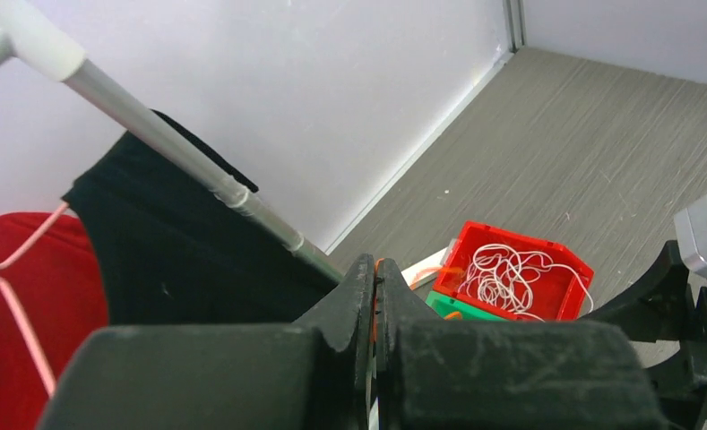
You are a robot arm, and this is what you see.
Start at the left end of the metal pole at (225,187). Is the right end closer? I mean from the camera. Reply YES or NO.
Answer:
NO
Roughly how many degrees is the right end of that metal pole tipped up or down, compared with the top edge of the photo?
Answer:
38° down.
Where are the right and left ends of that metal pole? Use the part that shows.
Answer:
(342,278) and (75,70)
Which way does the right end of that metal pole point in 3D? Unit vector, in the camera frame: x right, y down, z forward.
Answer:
(0.39, 0.46, 0.80)
